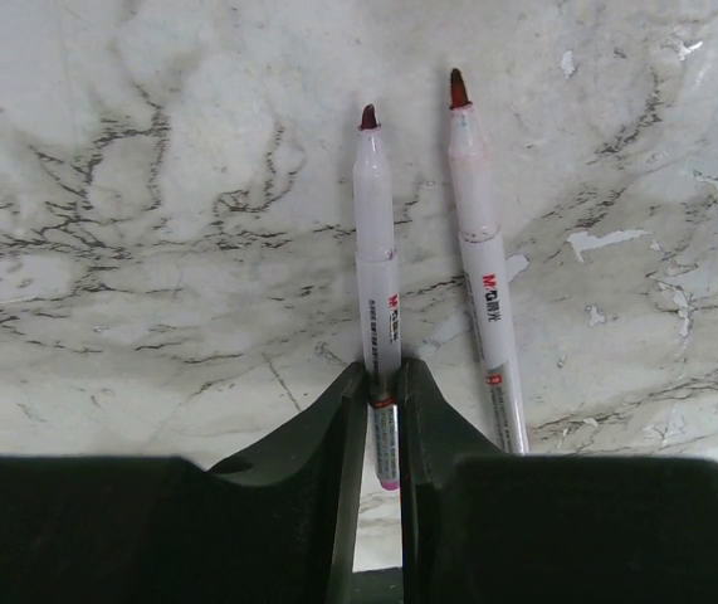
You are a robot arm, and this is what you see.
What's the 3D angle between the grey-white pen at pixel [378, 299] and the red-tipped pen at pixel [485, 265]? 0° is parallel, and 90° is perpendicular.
13°
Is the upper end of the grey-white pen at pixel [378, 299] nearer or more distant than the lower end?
nearer
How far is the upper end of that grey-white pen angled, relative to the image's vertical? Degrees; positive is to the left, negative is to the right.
3
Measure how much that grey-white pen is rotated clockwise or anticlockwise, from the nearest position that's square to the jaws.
1° anticlockwise
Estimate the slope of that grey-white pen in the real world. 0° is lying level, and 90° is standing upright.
3°
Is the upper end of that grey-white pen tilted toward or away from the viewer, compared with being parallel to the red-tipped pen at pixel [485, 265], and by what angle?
0°
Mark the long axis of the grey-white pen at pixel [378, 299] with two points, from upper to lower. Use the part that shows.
[367, 105] and [389, 490]
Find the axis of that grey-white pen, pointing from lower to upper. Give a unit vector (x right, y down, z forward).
[-0.07, -0.81, -0.58]
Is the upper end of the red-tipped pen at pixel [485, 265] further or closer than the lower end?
closer
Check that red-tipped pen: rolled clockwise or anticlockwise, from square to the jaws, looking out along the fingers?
anticlockwise
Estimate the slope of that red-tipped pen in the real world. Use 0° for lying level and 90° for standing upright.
2°
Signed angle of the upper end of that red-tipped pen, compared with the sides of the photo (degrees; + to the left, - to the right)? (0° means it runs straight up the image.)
9
